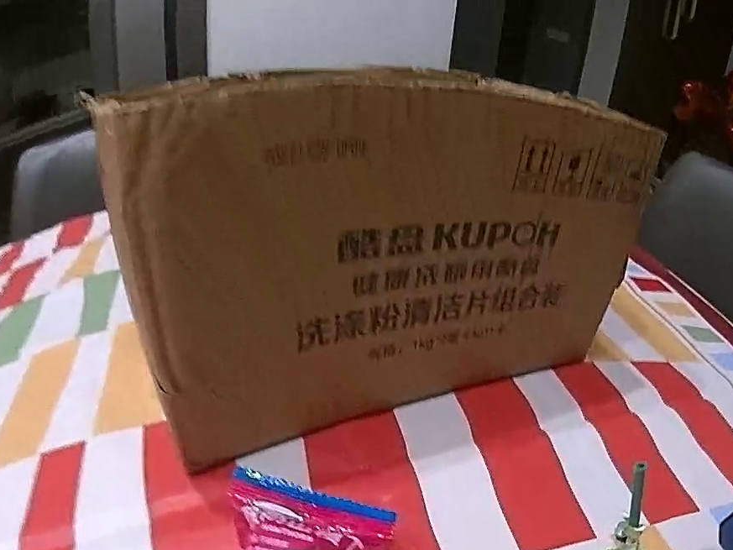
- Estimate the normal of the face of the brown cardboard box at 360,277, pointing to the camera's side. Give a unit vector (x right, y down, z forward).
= [0.44, 0.43, -0.79]
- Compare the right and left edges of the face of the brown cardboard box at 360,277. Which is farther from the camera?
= the right edge
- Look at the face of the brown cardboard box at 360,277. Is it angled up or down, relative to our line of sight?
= down
